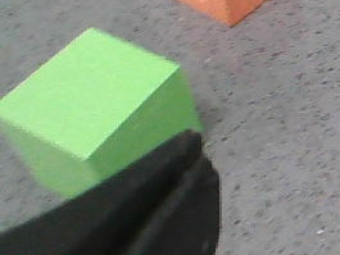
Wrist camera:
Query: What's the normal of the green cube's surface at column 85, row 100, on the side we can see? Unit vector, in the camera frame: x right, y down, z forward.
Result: [-0.27, -0.59, -0.76]
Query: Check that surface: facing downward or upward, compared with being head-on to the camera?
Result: up
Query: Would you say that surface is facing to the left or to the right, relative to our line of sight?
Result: left
